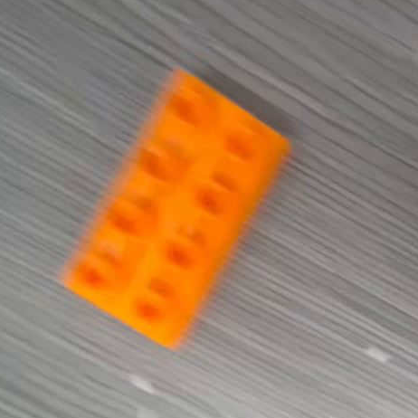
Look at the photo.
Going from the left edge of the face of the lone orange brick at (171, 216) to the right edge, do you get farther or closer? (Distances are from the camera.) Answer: closer
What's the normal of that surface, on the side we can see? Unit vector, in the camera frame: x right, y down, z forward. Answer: (-0.26, -0.12, -0.96)
